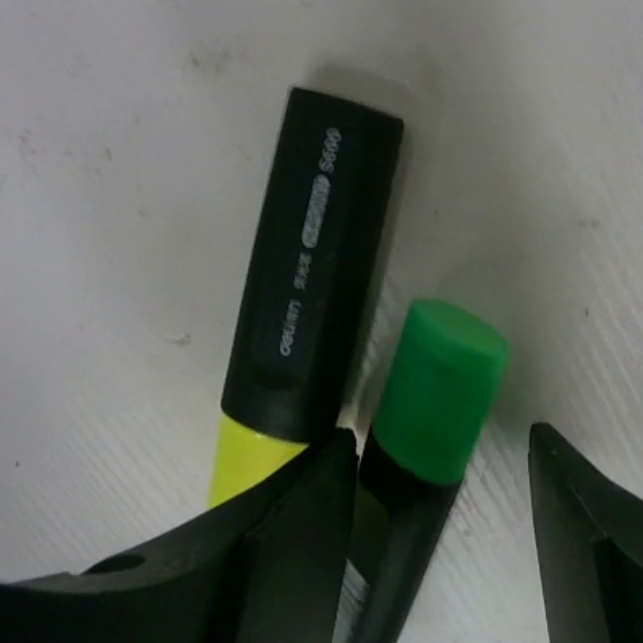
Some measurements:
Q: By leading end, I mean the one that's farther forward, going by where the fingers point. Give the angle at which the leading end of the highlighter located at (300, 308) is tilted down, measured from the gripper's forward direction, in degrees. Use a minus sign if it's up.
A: -53
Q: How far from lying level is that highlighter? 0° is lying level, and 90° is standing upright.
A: 10 deg
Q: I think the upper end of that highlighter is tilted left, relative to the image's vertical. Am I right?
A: no
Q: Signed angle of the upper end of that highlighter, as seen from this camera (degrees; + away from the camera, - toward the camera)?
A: -14
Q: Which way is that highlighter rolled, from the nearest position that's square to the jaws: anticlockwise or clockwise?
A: clockwise
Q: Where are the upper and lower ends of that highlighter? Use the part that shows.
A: (349, 101) and (252, 513)
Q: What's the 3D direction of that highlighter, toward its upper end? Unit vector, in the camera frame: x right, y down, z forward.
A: [0.23, -0.95, -0.23]
